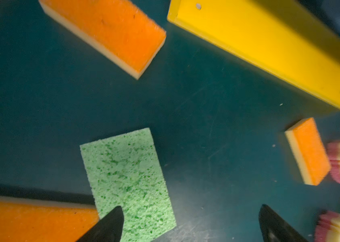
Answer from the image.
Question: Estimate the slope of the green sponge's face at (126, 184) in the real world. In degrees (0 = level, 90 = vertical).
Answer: 3 degrees

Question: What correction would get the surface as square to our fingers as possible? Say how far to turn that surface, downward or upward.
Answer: turn it 34 degrees downward

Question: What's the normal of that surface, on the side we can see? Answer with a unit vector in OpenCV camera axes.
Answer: [0.28, -0.21, -0.94]

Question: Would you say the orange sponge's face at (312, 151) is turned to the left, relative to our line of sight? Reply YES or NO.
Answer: NO

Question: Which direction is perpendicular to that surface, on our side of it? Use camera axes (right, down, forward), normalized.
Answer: [0.20, -0.20, -0.96]

